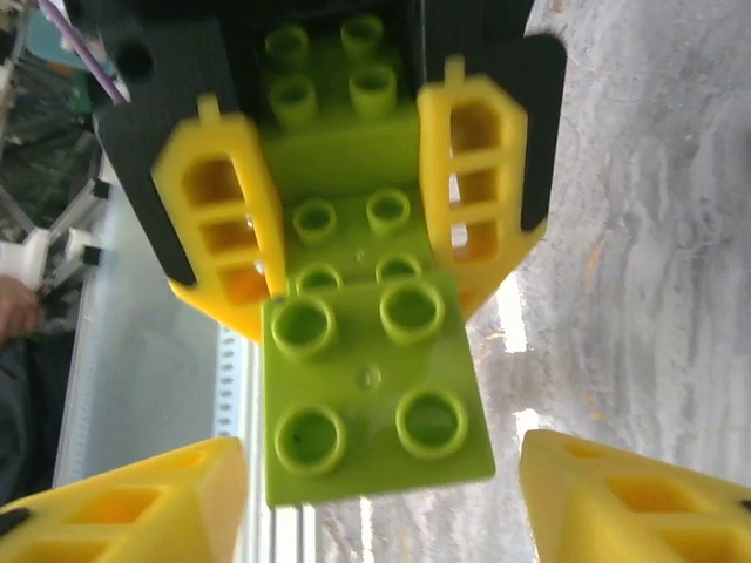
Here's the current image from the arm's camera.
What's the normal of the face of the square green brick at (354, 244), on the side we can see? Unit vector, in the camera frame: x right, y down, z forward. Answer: (-0.07, -0.35, -0.94)
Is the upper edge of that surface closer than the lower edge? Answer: No.
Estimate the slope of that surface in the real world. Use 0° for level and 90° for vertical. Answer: 40°.
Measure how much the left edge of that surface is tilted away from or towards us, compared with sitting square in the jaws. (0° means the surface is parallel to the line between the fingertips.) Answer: 3° away from us.
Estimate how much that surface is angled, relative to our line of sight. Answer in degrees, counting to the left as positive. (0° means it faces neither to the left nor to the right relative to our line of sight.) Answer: 7
